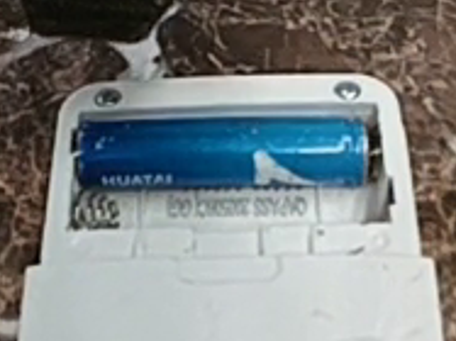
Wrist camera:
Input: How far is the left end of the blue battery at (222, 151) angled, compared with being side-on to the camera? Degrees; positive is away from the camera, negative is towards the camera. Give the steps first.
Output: Ends: left (76, 155); right (369, 153)
Axis, right to left (right, down, forward): [-1.00, 0.01, 0.07]
Result: 4
